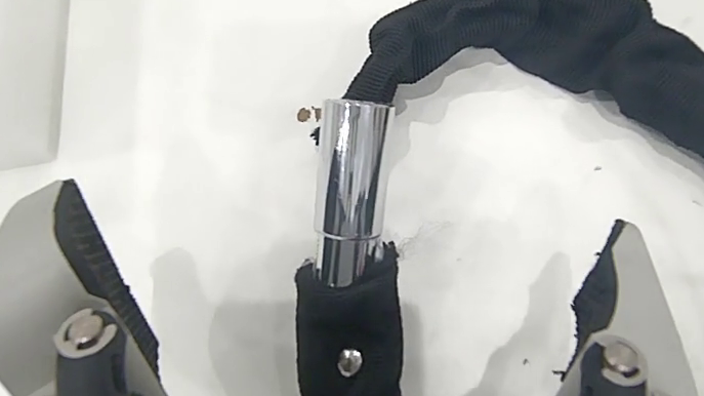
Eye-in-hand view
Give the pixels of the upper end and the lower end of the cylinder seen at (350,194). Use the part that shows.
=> (355,101) and (346,287)
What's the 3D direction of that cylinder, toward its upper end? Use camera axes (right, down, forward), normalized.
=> x=0.05, y=-0.98, z=-0.20
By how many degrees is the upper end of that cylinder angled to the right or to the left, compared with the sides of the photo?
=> 3° to the right
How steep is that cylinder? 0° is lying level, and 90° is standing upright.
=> 29°
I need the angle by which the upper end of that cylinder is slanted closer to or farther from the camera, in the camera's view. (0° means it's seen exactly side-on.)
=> 12° closer to the camera
